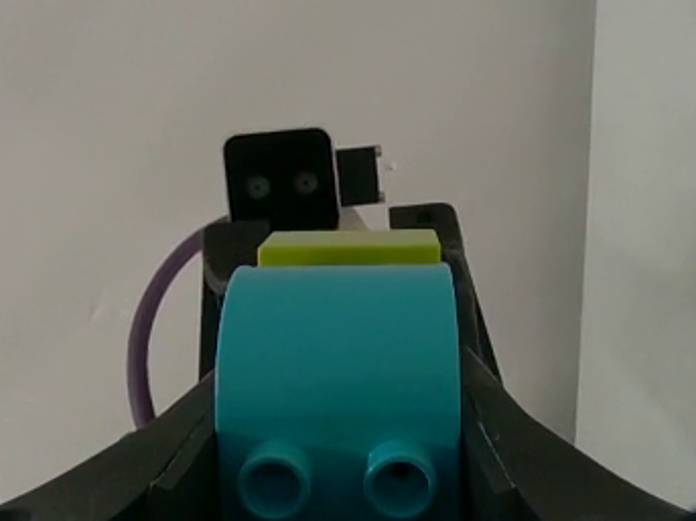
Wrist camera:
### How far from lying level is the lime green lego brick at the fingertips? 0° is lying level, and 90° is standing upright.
88°.

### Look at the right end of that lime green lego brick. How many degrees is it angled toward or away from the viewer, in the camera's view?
Toward by 2°.

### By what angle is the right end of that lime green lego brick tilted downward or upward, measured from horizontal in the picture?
Up by 1°.

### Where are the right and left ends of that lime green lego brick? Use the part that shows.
[439, 245] and [258, 249]

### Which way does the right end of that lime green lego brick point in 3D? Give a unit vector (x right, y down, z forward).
[1.00, -0.02, -0.04]

